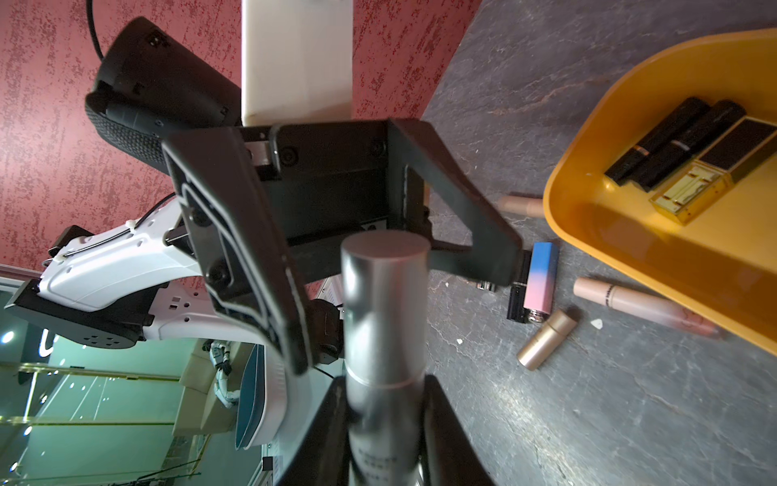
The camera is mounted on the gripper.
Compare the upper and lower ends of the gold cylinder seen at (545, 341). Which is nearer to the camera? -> Upper.
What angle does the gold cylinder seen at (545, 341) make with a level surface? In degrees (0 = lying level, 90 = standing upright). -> 2 degrees.
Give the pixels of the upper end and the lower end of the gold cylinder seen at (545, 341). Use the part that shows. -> (568, 315) and (523, 366)
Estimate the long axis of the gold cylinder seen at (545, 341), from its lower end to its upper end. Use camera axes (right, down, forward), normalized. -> [0.53, -0.81, -0.26]
